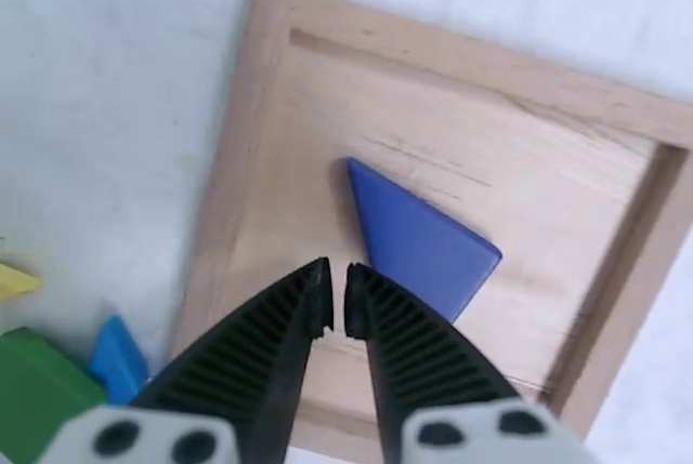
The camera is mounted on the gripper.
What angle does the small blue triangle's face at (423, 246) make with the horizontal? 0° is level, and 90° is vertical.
2°.
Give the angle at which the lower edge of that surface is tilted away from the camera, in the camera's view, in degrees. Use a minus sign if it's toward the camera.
19
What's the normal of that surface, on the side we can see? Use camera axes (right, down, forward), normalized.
[-0.05, 0.29, -0.96]
